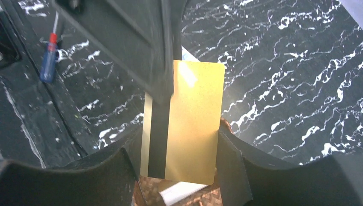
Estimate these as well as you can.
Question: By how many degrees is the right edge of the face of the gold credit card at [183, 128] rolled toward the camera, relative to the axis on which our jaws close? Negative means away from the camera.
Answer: 5

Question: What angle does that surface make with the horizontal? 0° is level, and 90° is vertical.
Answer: 14 deg.

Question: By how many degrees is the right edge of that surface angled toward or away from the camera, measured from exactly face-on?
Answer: 3 deg toward.

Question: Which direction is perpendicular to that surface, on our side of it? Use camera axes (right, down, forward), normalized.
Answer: x=-0.07, y=-0.01, z=-1.00

